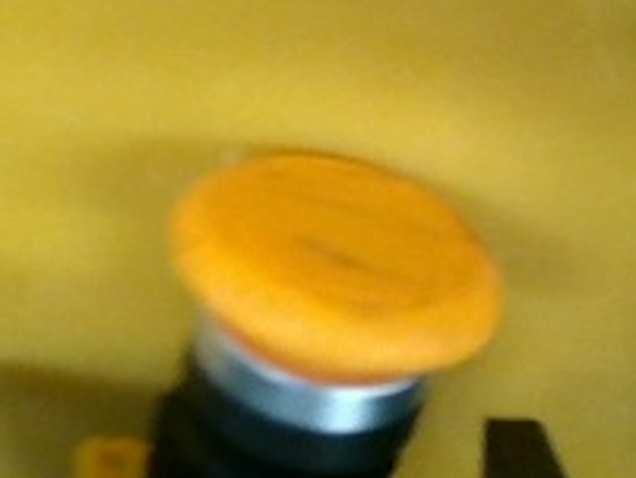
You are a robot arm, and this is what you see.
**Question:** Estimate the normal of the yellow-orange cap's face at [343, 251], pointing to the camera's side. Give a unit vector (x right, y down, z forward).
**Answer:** (0.17, -0.68, -0.72)

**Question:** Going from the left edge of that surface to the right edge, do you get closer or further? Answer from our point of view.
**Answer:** Further

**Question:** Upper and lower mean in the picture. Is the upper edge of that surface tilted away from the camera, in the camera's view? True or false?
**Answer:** True

